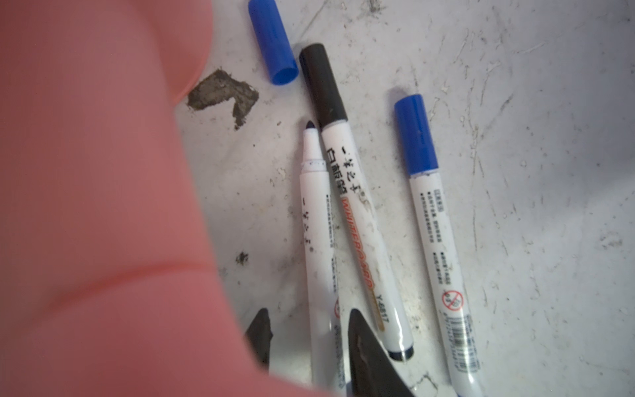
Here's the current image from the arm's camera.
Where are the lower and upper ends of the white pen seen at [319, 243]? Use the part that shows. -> [331, 395] and [310, 121]
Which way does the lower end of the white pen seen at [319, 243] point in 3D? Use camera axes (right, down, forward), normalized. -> [0.08, 1.00, 0.01]
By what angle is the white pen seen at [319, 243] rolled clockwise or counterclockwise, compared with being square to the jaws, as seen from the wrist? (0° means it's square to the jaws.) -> 5° counterclockwise
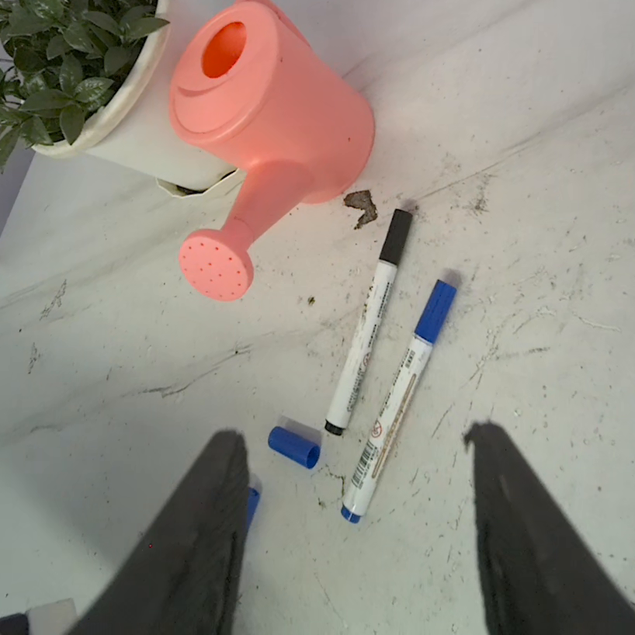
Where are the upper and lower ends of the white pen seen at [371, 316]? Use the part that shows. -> [405, 210] and [333, 434]
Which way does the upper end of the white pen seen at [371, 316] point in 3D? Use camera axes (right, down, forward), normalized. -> [0.34, -0.94, -0.08]
